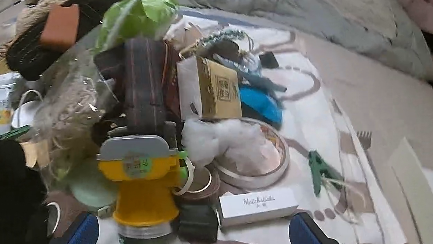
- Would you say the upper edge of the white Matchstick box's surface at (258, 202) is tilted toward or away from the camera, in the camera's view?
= Away.
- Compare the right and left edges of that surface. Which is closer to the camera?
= Left.
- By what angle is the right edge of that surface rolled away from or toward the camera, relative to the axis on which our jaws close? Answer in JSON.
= {"direction": "away", "degrees": 3}
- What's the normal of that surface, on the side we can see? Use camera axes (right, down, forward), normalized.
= [0.12, -0.74, -0.67]
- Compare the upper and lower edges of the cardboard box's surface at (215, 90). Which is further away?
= Upper.
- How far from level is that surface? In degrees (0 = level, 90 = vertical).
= 53°.
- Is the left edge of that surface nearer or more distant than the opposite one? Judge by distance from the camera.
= Nearer.
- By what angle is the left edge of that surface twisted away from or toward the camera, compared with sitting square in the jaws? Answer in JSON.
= {"direction": "toward", "degrees": 44}
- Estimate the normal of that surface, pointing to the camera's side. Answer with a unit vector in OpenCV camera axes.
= [0.76, -0.10, -0.64]
